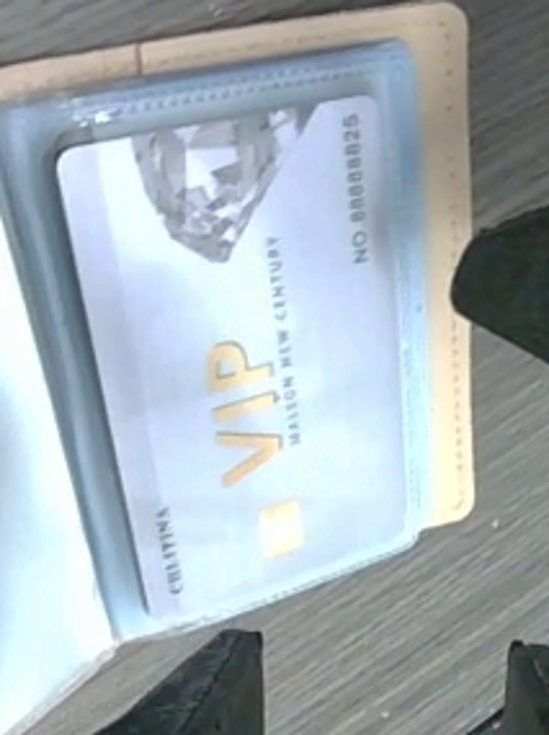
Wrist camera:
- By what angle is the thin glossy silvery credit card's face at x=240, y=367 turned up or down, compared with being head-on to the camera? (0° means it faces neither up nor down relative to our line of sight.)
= 20° down.
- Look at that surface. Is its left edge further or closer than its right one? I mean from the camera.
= Closer.
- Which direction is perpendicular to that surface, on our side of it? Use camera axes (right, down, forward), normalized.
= [0.44, 0.31, -0.84]
